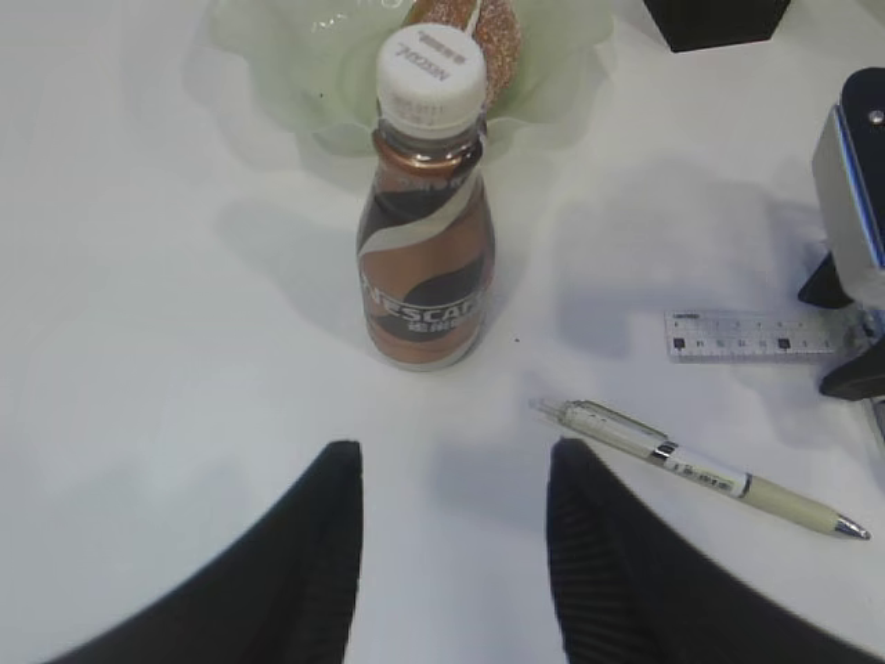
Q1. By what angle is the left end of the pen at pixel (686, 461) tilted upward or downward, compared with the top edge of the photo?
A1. upward by 23 degrees

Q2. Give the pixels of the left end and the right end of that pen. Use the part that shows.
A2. (534, 395) and (869, 540)

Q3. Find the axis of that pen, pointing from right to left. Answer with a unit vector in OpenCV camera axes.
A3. x=-0.91, y=-0.38, z=0.17

